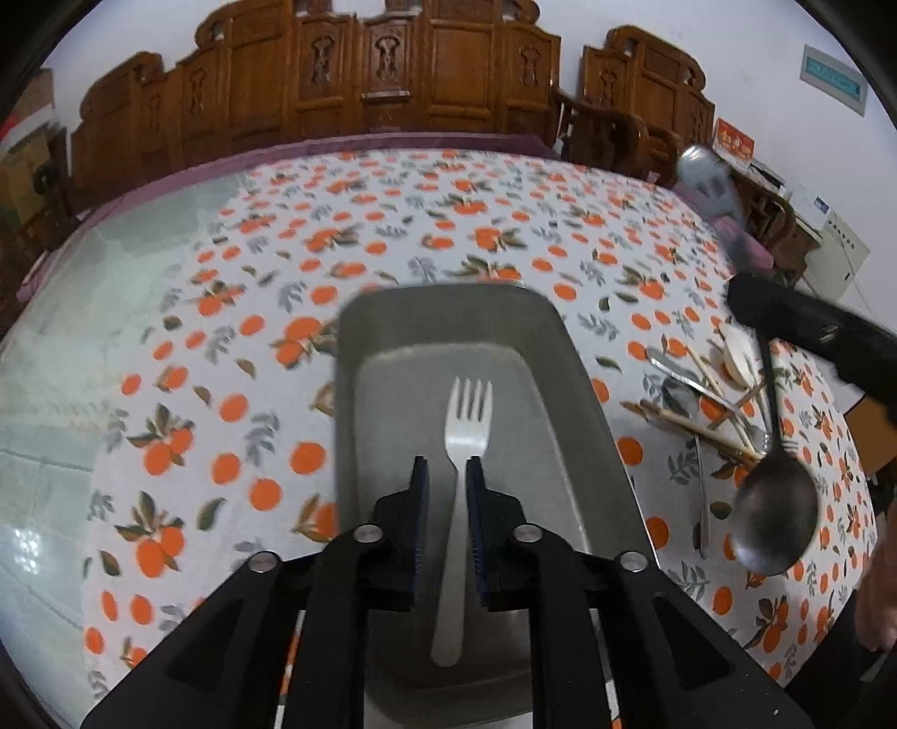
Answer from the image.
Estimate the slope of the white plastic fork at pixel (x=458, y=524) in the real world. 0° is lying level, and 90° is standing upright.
1 degree
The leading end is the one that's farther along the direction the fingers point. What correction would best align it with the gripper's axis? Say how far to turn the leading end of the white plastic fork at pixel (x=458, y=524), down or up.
turn it 38 degrees down
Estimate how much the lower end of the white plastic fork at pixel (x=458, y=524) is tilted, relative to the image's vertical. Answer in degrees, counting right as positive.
-5
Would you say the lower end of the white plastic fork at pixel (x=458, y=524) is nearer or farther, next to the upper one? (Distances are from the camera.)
nearer
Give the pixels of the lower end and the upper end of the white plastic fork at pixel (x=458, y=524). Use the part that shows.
(x=445, y=666) and (x=469, y=379)
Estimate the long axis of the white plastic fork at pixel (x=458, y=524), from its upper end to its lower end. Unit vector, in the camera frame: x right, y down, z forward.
x=-0.09, y=0.77, z=-0.64
